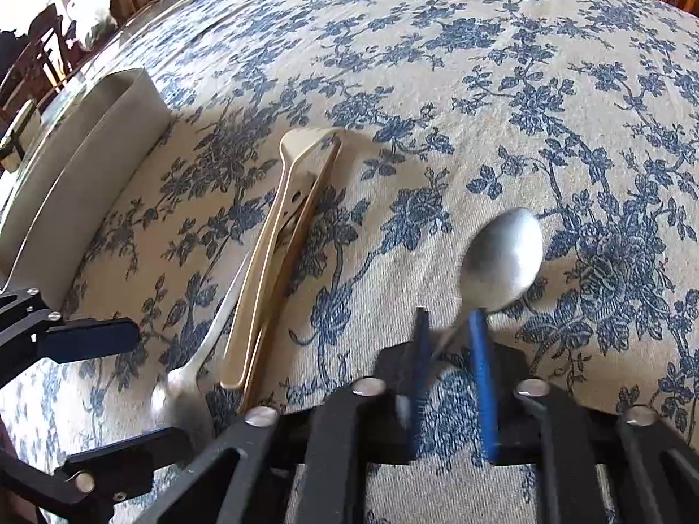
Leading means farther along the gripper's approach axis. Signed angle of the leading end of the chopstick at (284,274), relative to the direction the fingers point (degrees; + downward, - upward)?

-45

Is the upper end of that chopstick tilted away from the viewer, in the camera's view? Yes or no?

Yes.

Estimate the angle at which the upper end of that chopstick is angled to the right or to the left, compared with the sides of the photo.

To the right by 19 deg.

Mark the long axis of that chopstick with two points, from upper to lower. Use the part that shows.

(341,138) and (244,414)

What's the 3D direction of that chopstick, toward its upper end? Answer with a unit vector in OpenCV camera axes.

x=0.28, y=-0.89, z=0.37

